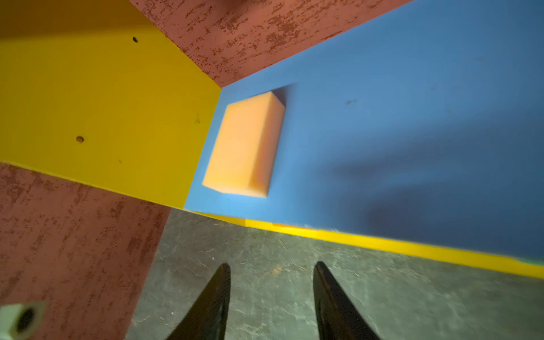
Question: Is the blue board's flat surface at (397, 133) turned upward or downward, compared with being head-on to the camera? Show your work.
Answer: Normal (right, down, forward): [-0.55, -0.36, -0.75]
Result: up

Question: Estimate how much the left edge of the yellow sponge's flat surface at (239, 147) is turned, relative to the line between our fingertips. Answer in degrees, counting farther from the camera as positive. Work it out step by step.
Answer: Normal (right, down, forward): [-0.55, -0.36, -0.75]
Line between the fingertips: [1.00, 0.00, 0.03]
Result: 35

